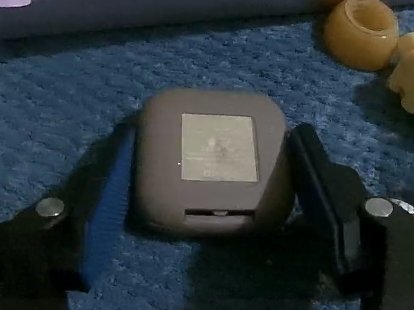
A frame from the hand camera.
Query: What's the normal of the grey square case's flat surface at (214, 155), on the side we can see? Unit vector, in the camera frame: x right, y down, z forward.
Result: (0.13, -0.39, -0.91)
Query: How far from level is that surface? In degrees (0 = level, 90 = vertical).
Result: 1 degree
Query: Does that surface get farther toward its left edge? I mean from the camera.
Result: nope
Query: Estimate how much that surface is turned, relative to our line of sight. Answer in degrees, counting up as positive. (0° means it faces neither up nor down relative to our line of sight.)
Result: 23
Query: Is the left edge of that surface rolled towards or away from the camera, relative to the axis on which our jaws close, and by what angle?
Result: towards by 7 degrees
